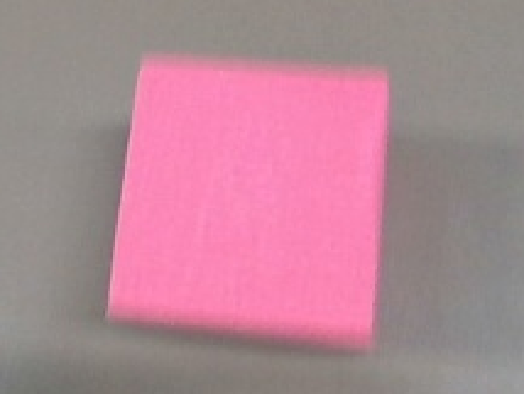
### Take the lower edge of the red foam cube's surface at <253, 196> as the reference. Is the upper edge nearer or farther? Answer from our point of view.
Farther.

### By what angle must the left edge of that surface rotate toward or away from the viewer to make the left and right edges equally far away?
Turn it 8 degrees toward the viewer.

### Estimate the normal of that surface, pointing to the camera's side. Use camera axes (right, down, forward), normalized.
x=-0.12, y=-0.19, z=-0.97

